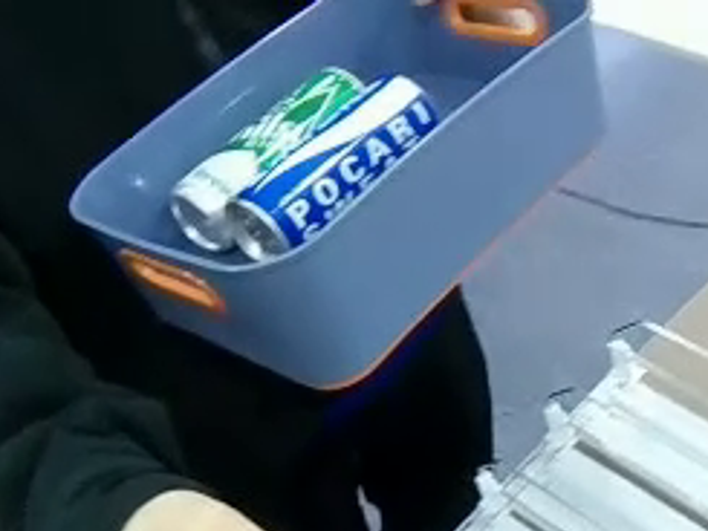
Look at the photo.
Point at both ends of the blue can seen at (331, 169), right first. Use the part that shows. (424, 91) and (241, 250)
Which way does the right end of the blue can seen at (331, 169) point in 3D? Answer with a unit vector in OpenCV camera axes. (0.64, -0.63, 0.43)
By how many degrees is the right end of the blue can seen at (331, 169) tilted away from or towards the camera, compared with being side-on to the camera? Away from the camera by 29°
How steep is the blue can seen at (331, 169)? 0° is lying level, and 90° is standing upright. 1°
